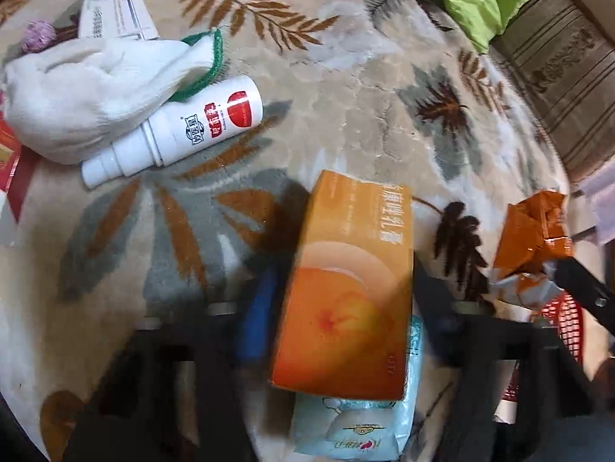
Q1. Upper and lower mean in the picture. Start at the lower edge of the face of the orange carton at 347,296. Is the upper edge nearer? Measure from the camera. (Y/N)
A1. N

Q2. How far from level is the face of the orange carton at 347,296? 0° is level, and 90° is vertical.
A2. 26°

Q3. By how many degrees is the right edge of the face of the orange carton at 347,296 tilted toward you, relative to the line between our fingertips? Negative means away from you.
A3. -6

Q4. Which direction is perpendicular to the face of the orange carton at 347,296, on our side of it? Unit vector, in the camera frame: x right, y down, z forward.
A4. [0.00, -0.53, -0.85]

